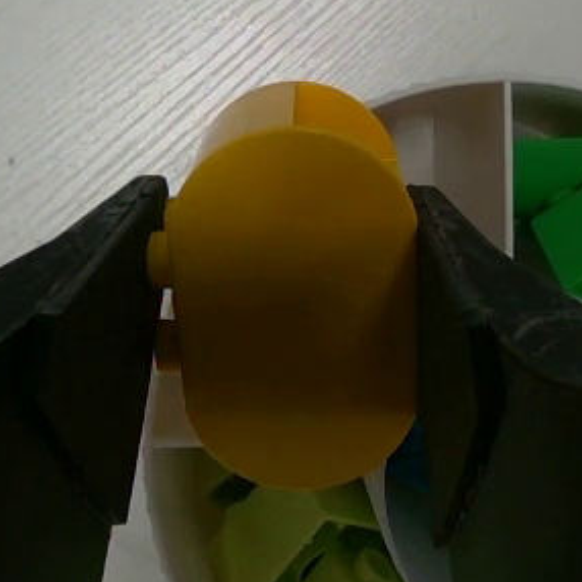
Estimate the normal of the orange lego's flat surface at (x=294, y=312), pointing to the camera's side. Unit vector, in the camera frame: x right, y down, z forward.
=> x=-0.04, y=0.39, z=-0.92
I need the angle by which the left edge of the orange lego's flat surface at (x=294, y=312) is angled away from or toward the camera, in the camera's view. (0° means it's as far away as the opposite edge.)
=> 3 deg away
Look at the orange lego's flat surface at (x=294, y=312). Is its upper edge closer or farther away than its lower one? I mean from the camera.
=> closer
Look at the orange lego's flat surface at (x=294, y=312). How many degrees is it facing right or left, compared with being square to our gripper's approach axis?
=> 0 deg
